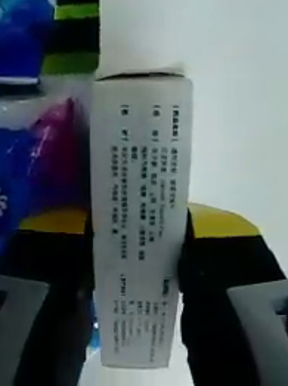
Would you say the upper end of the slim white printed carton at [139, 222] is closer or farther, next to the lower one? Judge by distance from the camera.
closer

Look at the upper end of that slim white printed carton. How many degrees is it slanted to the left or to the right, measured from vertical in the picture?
to the right by 2 degrees

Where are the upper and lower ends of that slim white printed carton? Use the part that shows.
[143, 72] and [134, 368]

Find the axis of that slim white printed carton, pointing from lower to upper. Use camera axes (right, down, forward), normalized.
[0.03, -0.96, -0.28]

